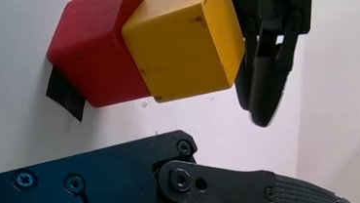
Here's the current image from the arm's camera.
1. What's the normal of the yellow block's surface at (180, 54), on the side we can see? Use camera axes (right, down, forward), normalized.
[-0.21, 0.63, -0.75]
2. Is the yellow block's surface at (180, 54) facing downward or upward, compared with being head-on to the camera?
down
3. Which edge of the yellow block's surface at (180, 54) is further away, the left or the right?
left
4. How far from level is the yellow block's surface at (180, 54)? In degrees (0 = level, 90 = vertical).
87 deg
